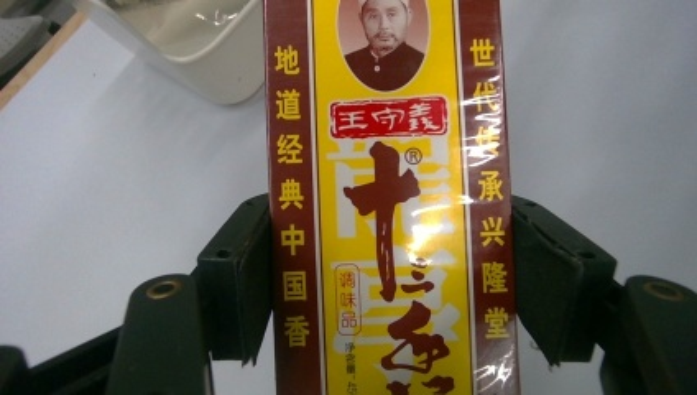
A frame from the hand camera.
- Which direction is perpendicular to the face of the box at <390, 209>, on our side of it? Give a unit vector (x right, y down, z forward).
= x=-0.02, y=-0.02, z=-1.00
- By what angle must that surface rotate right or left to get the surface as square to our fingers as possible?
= Turn it right by 1°.
